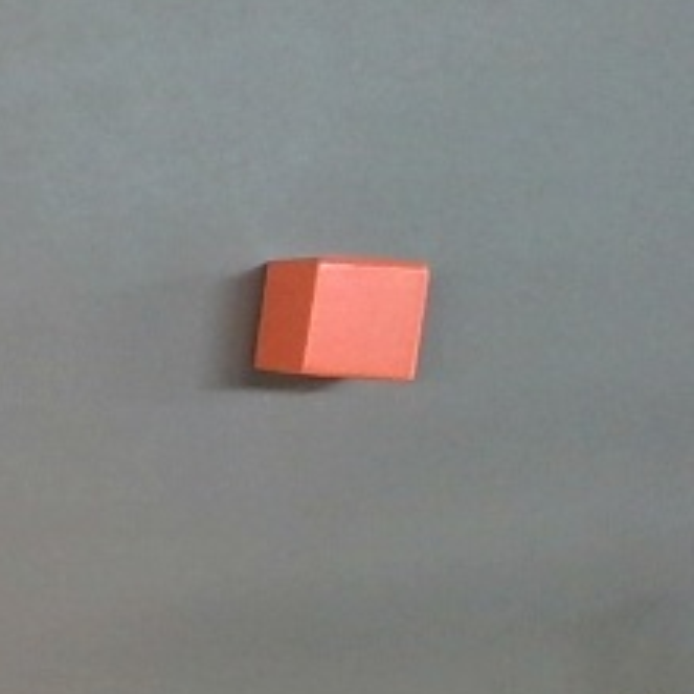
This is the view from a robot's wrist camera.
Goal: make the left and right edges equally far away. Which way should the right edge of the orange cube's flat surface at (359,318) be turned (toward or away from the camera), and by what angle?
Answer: Turn it 26 deg toward the camera.
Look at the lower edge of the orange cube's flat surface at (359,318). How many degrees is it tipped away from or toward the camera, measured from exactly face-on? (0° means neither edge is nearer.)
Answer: 3 deg toward.
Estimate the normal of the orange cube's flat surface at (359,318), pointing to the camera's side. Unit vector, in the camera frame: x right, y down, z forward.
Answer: [0.44, -0.03, -0.90]
